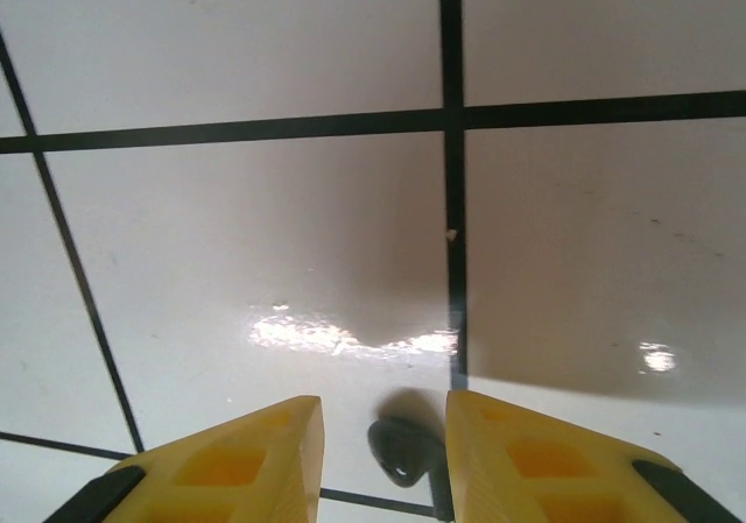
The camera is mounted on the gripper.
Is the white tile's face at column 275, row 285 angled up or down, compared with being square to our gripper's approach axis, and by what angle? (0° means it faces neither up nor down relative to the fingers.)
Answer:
Up by 4°
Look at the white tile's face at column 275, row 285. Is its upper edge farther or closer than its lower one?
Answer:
Closer
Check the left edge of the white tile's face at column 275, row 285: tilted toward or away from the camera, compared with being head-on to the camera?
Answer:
Away
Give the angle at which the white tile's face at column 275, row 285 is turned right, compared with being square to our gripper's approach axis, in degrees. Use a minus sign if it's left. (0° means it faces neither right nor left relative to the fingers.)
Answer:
-15
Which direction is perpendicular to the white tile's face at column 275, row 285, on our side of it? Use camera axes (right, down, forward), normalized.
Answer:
[-0.26, 0.39, -0.88]
